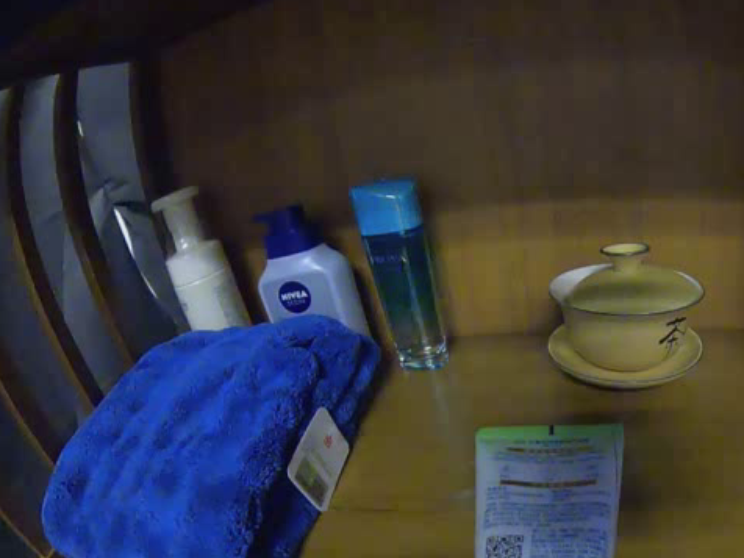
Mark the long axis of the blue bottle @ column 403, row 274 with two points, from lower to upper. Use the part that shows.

column 427, row 369 and column 383, row 179

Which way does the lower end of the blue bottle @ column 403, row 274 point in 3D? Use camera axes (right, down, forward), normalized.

x=0.24, y=0.94, z=0.23

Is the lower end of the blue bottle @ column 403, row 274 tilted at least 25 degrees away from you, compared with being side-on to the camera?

no

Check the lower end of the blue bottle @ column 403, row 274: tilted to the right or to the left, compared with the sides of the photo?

to the right

